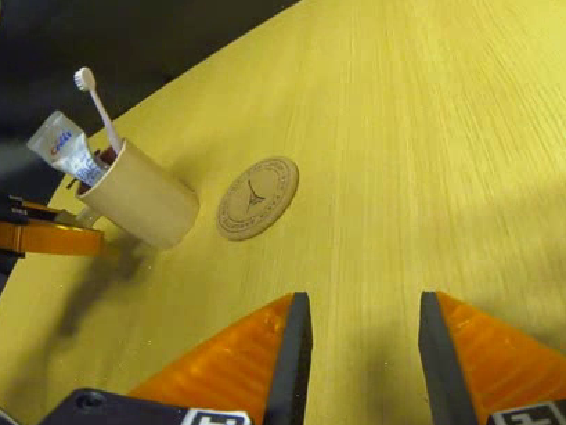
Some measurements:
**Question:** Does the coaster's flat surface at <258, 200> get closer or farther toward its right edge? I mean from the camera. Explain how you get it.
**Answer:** Normal (right, down, forward): x=-0.65, y=-0.49, z=-0.58
Result: Closer.

